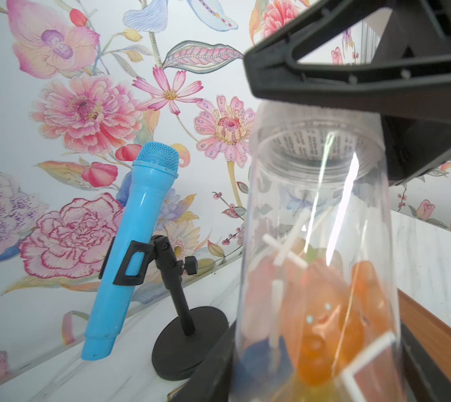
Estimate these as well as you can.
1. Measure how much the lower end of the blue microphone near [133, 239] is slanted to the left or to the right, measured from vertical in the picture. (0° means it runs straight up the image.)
18° left
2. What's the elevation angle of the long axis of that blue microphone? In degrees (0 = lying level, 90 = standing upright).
52°
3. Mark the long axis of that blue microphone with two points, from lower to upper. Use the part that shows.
[95, 360] and [163, 144]
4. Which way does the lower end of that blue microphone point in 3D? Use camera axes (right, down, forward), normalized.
(-0.23, 0.97, -0.10)
